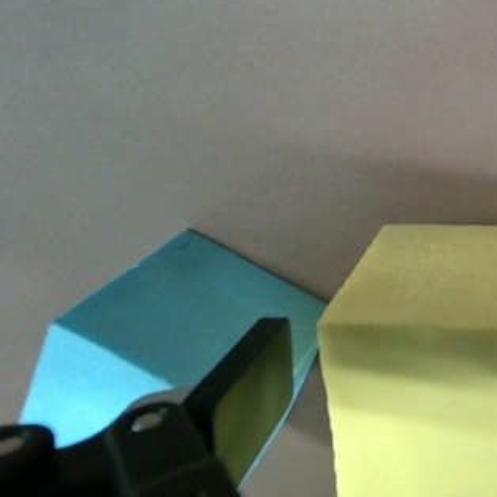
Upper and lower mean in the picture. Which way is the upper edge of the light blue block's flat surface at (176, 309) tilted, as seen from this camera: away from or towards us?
away from us
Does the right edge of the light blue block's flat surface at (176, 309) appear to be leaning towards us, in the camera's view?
no
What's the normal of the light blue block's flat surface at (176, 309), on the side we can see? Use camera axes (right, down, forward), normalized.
(0.29, -0.74, -0.60)
